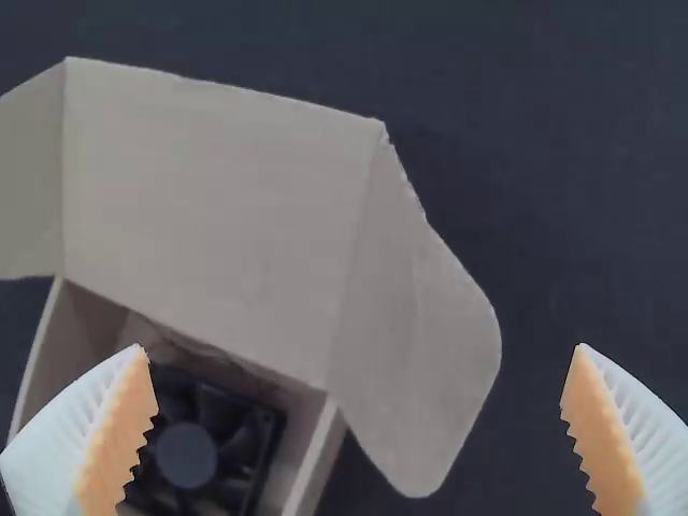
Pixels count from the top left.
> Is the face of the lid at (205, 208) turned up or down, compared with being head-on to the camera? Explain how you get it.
Normal (right, down, forward): x=-0.30, y=0.39, z=-0.87
Result: down
